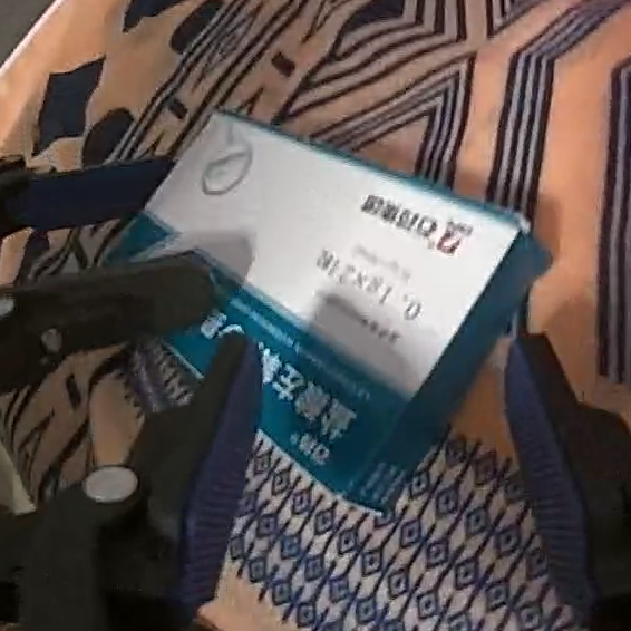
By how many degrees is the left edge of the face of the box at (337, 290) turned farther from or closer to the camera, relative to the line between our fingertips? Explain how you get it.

Normal (right, down, forward): (-0.59, -0.34, -0.73)
Line between the fingertips: (1.00, 0.01, -0.09)
Result: farther from the camera by 32°

